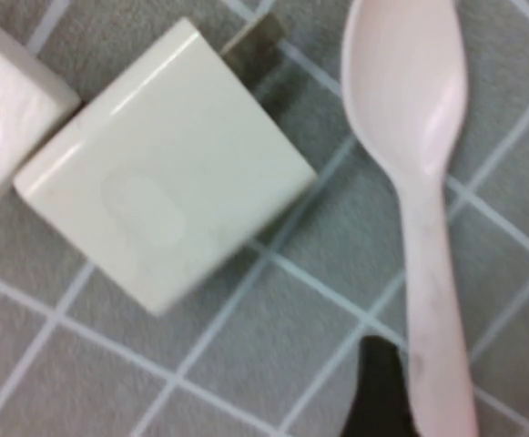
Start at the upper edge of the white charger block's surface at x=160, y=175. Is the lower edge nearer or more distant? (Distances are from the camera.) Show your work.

Normal (right, down, forward): (0.12, 0.30, -0.95)
Result: More distant

